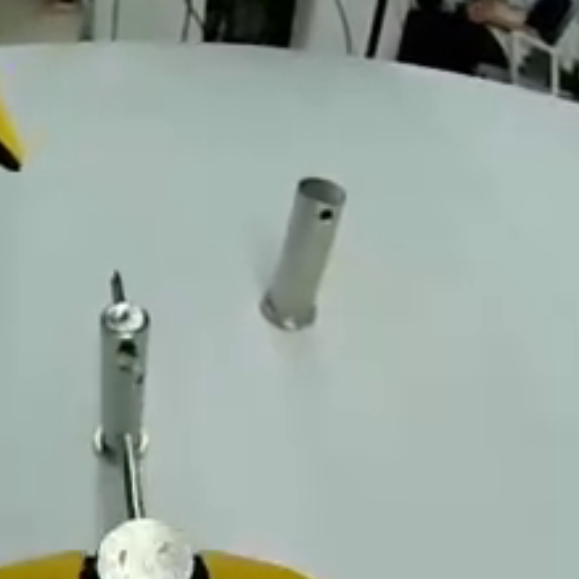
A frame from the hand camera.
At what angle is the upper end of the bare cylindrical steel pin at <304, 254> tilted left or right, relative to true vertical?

1 degree right.

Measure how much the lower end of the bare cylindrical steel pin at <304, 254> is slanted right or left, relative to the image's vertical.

17 degrees left.

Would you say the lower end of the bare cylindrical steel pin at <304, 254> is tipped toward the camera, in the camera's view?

No.

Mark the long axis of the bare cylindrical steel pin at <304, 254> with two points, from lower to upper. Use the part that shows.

<281, 328> and <325, 180>

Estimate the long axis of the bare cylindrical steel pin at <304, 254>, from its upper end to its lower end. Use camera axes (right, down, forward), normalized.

[-0.23, 0.74, 0.63]

